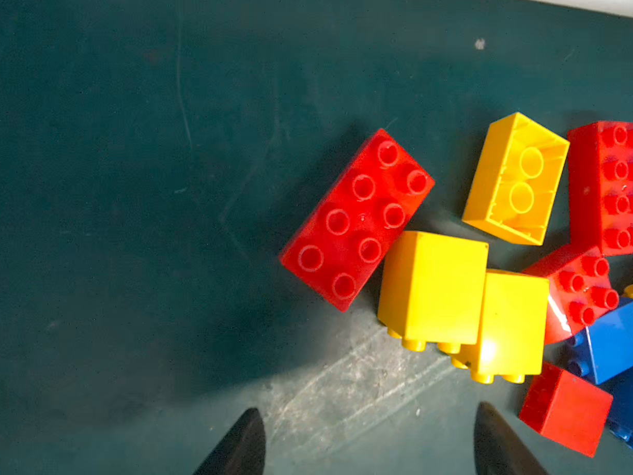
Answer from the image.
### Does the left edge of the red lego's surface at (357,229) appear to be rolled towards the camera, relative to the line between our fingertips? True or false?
true

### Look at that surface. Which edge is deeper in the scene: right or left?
right

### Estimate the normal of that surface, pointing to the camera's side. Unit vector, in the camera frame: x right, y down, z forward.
(0.12, 0.02, -0.99)

